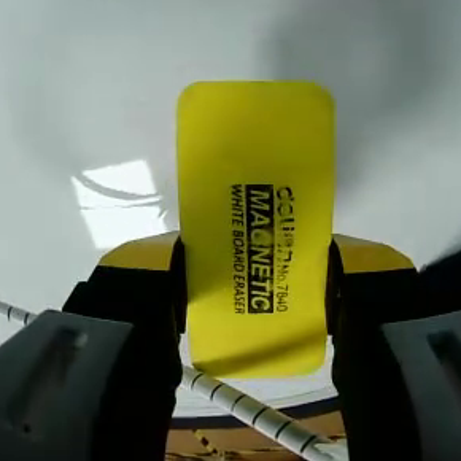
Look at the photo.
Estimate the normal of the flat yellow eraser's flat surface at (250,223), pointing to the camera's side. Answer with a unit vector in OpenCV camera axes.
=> x=-0.07, y=0.28, z=-0.96
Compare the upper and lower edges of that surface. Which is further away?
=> lower
